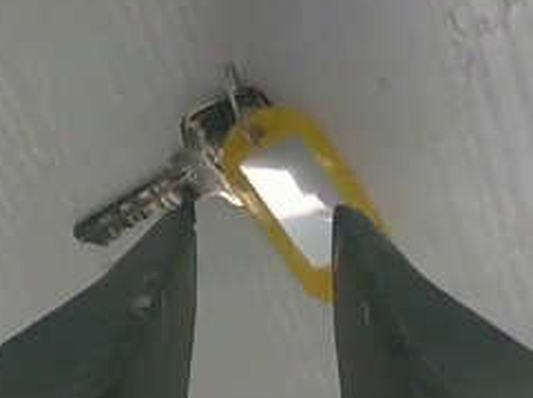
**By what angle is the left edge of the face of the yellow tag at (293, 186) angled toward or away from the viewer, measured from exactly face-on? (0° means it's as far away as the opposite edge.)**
2° away

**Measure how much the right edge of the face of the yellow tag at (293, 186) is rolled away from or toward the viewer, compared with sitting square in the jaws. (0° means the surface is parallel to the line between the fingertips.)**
3° toward

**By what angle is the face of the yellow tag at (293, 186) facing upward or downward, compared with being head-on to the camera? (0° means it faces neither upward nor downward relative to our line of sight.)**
21° down

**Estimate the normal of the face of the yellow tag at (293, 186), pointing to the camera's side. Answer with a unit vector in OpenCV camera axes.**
(-0.06, 0.38, -0.92)

